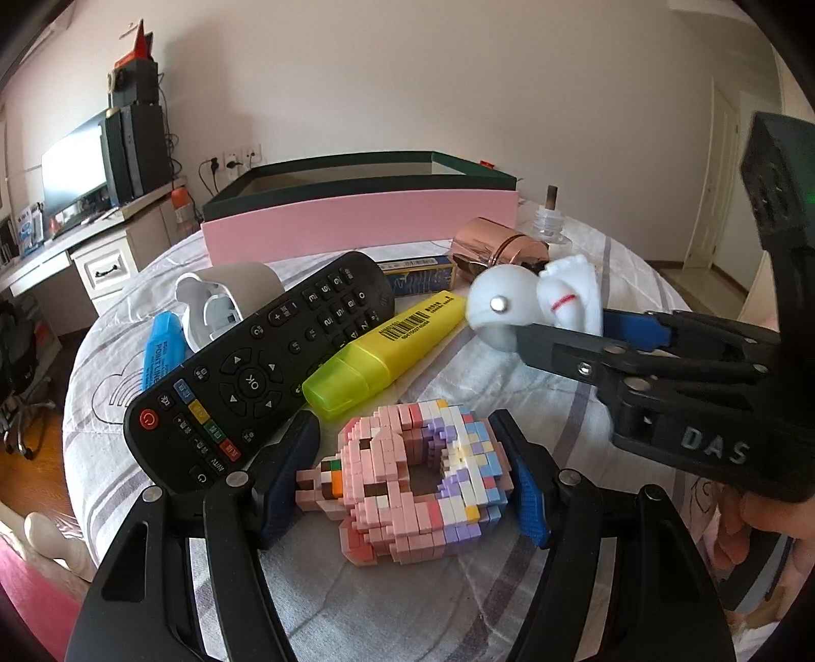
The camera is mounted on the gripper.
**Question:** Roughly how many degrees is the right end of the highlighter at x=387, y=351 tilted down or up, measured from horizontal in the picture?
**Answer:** up by 37 degrees

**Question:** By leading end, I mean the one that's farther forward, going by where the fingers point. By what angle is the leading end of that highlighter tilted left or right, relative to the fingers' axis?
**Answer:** right by 42 degrees

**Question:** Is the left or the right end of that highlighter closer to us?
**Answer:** the left end

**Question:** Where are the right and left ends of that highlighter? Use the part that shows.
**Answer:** x=463, y=295 and x=311, y=408

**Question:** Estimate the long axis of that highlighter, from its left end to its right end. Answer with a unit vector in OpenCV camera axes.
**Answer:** (0.62, -0.45, 0.65)

